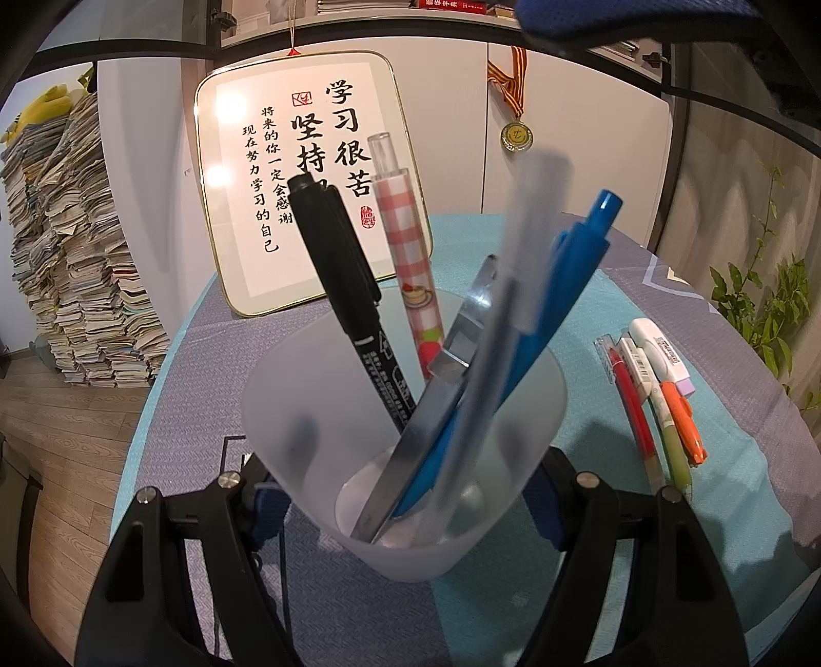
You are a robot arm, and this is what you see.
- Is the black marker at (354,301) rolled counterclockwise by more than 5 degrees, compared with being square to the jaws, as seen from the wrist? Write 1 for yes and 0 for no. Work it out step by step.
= Ends: lower (409,428); upper (305,172)
Axis, upper to lower (right, down, forward): x=0.30, y=0.85, z=0.43
Fingers: x=-0.01, y=-0.26, z=0.97
Result: 1
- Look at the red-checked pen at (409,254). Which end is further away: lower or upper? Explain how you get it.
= Ends: upper (378,133); lower (438,376)
Axis, lower to upper (right, down, forward): x=-0.23, y=-0.85, z=-0.47
Result: The lower end
